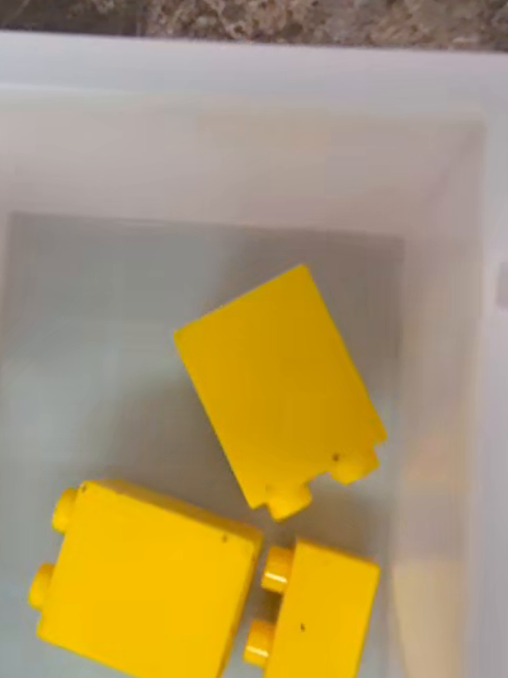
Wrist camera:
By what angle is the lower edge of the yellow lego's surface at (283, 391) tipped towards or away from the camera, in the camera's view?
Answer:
2° towards the camera
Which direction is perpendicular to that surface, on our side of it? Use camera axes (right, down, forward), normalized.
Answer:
x=-0.02, y=-0.09, z=-1.00
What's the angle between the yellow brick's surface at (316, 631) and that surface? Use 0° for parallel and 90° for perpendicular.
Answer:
4°
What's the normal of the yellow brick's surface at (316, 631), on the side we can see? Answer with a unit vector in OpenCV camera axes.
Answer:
x=-0.04, y=-0.15, z=-0.99
